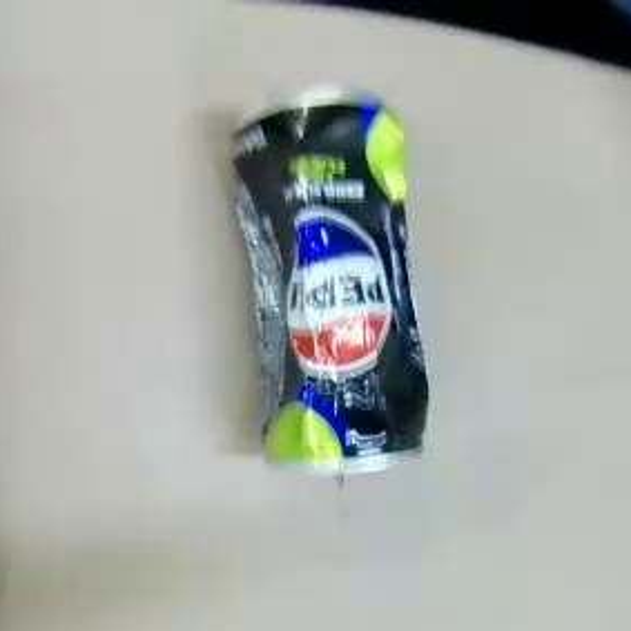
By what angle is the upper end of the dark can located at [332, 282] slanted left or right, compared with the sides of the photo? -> 6° left.
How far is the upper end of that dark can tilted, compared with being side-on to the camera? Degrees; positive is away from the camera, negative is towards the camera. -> 6
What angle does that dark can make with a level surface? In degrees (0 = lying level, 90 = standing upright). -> 2°.
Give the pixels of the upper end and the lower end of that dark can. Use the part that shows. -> [310, 92] and [353, 471]
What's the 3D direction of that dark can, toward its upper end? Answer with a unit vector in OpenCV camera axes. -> [-0.11, -0.99, 0.06]
